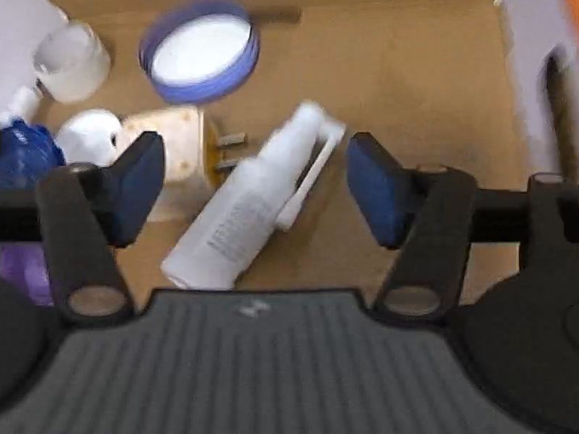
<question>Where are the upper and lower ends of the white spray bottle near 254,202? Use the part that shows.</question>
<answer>324,110 and 181,291</answer>
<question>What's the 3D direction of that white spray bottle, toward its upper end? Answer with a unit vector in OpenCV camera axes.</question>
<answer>(0.54, -0.76, 0.36)</answer>
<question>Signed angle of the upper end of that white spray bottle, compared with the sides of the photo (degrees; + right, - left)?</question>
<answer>38</answer>
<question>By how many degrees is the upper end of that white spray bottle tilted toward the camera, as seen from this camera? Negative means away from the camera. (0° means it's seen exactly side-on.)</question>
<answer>-21</answer>
